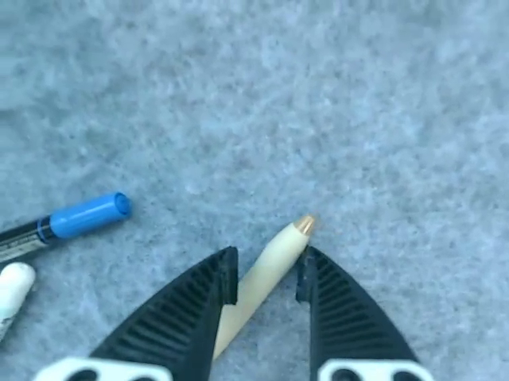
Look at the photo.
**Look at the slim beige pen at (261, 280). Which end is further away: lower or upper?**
The lower end.

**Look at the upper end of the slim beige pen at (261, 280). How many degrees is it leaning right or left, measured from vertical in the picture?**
Right by 36°.

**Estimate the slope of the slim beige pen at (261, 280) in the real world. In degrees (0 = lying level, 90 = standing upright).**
11°.

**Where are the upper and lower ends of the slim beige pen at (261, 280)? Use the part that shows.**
(309, 214) and (208, 353)

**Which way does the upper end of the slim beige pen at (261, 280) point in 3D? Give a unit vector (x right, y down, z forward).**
(0.57, -0.82, -0.11)

